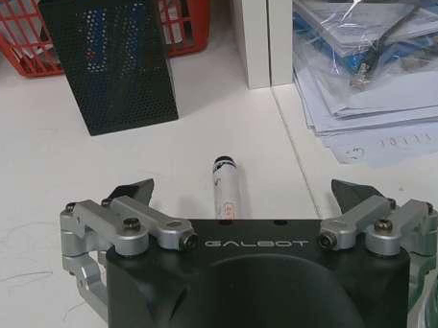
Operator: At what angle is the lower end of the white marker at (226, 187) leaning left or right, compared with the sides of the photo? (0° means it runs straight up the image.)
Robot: 4° right
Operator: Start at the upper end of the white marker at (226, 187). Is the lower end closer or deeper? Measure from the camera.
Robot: closer
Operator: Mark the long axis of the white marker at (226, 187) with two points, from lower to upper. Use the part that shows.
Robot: (228, 220) and (224, 156)
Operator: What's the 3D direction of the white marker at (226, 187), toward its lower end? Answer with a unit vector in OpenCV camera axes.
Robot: [0.04, 0.72, -0.70]
